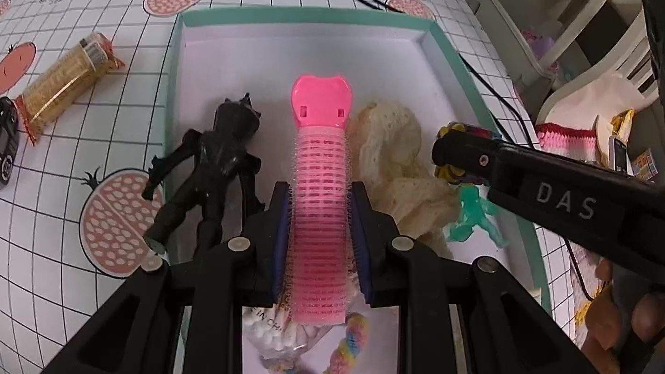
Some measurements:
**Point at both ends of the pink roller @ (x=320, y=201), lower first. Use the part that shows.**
(x=319, y=325) and (x=321, y=75)

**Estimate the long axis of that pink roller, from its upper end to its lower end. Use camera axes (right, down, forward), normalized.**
x=0.00, y=0.99, z=-0.15

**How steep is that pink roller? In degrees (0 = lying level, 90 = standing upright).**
9°

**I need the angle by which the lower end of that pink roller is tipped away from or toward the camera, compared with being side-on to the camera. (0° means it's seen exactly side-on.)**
7° toward the camera

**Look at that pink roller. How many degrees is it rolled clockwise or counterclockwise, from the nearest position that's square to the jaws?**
1° clockwise

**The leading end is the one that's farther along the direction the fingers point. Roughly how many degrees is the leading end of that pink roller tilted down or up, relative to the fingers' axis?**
52° up

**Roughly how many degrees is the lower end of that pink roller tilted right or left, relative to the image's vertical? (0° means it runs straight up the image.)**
1° left

